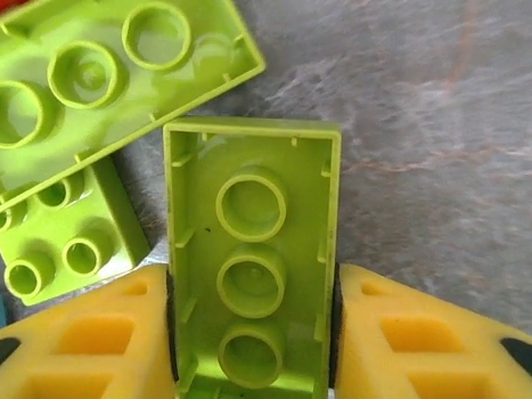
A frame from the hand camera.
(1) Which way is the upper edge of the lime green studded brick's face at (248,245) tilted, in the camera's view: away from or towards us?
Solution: towards
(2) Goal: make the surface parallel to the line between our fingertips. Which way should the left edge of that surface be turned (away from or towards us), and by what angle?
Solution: turn it towards us by 8 degrees
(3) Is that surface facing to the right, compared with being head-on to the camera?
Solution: no
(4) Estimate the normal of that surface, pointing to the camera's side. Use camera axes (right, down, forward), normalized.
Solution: x=-0.12, y=0.32, z=-0.94
